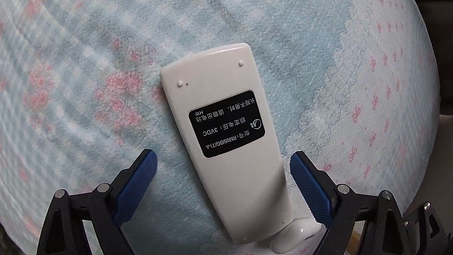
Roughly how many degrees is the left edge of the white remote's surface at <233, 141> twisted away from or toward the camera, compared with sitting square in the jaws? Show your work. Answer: Normal (right, down, forward): x=0.18, y=0.23, z=-0.96
Line between the fingertips: x=1.00, y=0.00, z=0.03
Result: 9 deg toward the camera.
